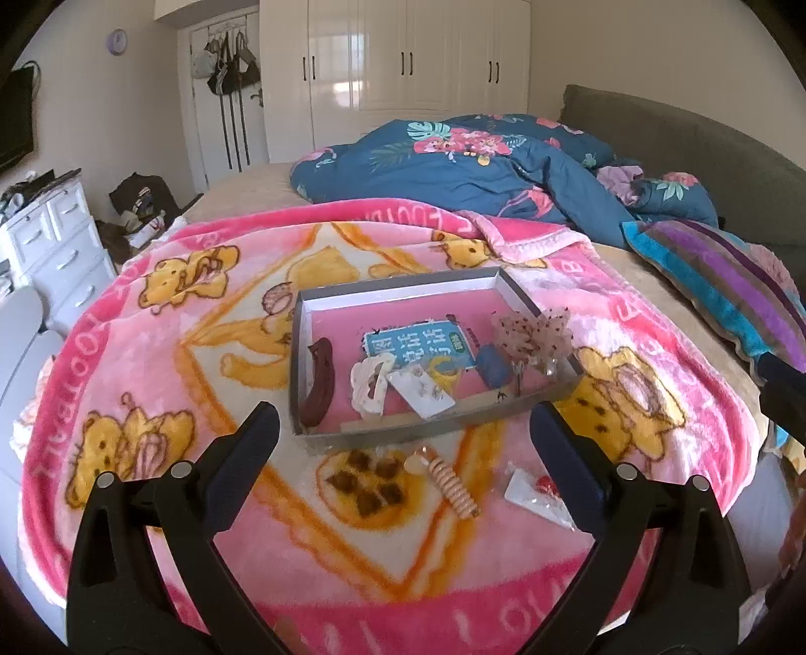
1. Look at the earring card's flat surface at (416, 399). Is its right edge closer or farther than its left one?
Farther.
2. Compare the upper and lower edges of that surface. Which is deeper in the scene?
The upper edge.
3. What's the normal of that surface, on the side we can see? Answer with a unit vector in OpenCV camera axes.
[0.13, -0.78, -0.61]
